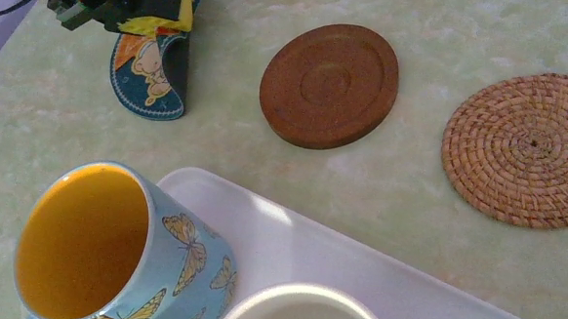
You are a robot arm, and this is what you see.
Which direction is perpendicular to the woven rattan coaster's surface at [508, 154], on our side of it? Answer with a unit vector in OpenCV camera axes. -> x=-0.27, y=-0.46, z=-0.85
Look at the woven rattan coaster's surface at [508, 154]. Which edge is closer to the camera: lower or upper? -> the lower edge
